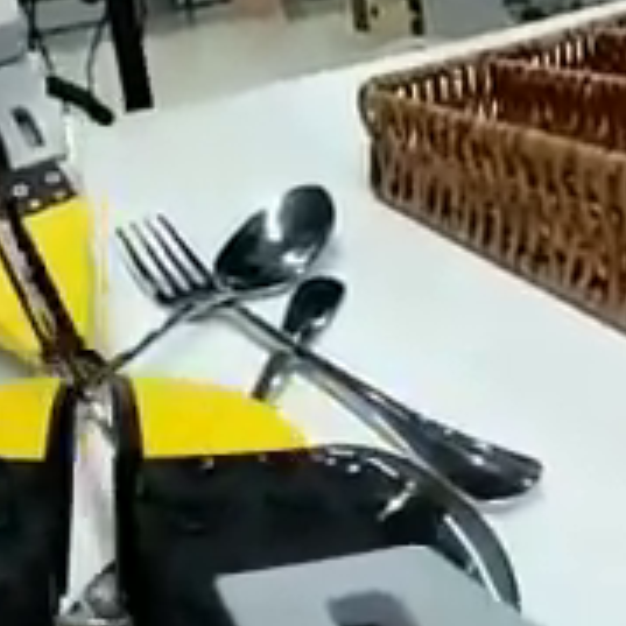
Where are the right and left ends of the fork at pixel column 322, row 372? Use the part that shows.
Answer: column 525, row 499 and column 122, row 233
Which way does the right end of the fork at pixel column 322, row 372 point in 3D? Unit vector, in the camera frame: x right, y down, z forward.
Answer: [0.59, 0.35, -0.73]
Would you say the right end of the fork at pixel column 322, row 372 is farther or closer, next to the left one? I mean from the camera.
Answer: closer
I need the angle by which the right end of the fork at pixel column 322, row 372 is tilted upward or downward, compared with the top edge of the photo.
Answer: 33 degrees downward
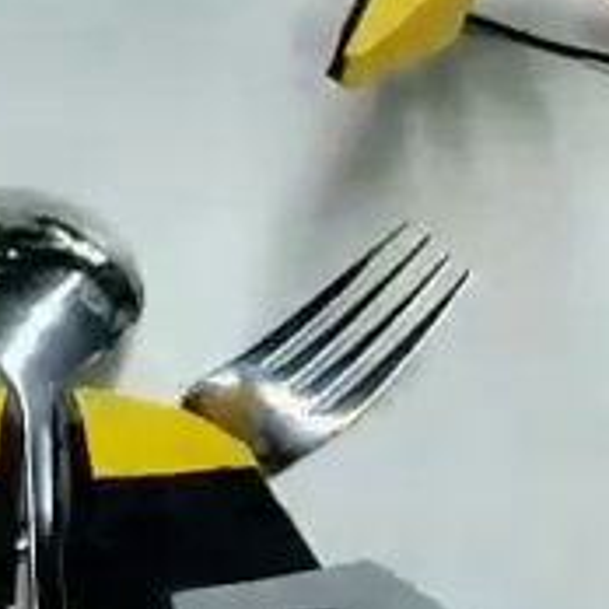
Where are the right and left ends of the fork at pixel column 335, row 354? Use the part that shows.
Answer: column 443, row 246 and column 220, row 453
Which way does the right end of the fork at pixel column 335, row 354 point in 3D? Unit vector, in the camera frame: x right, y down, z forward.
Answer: [0.59, -0.48, 0.65]
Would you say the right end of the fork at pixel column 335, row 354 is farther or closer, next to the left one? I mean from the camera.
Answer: farther
